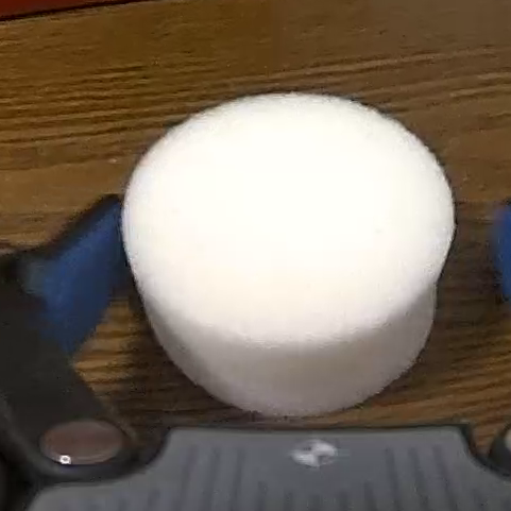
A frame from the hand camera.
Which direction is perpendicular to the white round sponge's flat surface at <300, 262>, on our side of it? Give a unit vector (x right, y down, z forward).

(0.05, -0.18, -0.98)

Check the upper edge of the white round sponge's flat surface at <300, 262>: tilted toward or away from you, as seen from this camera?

away

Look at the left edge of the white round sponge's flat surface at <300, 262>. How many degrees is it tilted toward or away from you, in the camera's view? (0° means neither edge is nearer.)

toward by 6°

